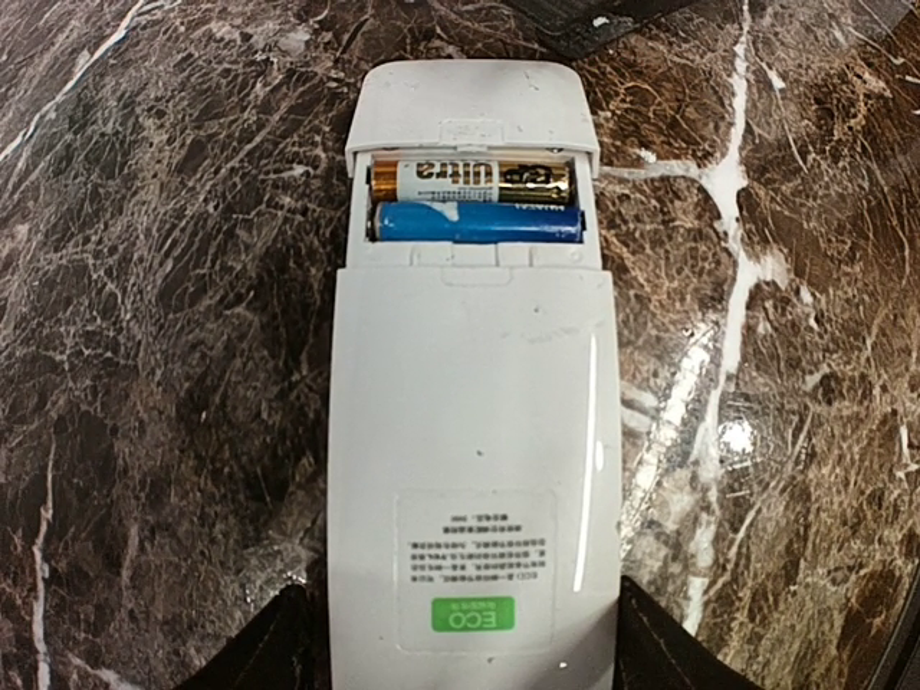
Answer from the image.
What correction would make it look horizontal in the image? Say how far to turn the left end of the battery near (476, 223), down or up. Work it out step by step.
Ends: left (371, 224); right (581, 226)
Result: turn it 1 degree down

